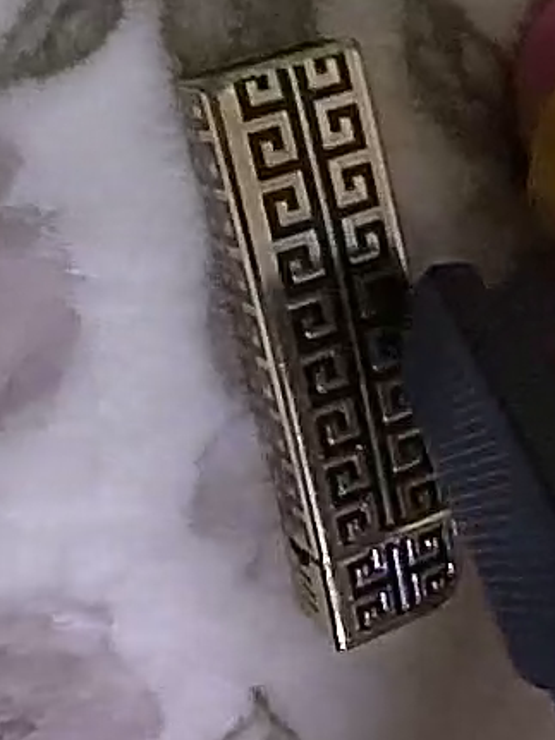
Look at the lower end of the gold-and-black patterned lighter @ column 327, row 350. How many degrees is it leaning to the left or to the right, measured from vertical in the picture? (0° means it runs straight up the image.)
12 degrees to the right
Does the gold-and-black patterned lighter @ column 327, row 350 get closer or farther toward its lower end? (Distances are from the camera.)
farther
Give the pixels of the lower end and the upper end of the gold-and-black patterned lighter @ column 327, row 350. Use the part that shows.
column 383, row 642 and column 262, row 56
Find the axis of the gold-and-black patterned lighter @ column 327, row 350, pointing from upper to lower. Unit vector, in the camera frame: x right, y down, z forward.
x=0.21, y=0.92, z=0.32
